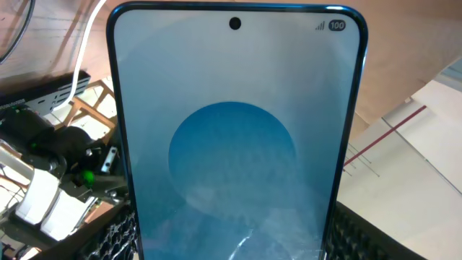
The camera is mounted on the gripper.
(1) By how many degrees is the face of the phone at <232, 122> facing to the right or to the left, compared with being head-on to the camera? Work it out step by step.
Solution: Normal (right, down, forward): [-0.06, 0.29, -0.96]
Result: left by 3 degrees
